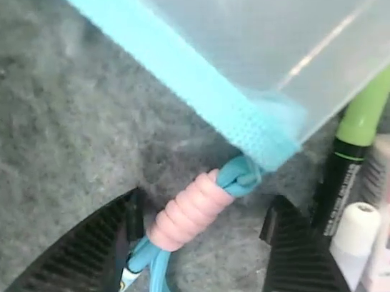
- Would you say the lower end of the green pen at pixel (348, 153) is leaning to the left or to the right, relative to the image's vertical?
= To the left.
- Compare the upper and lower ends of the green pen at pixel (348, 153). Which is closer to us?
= The upper end.
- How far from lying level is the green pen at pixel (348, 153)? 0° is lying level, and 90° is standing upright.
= 3 deg.
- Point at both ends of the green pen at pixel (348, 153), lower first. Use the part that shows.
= (315, 235) and (383, 65)
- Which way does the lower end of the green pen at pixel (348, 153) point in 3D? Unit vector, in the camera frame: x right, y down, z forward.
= x=-0.20, y=0.92, z=0.33
